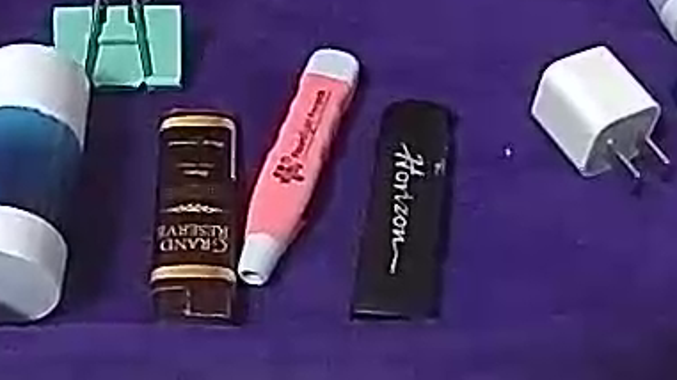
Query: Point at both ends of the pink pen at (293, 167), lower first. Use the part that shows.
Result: (247, 285) and (340, 50)
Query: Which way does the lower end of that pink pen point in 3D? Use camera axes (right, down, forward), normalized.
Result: [-0.27, 0.75, -0.60]
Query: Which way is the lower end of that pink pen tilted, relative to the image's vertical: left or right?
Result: Left
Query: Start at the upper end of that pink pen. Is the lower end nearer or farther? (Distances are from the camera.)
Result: Nearer
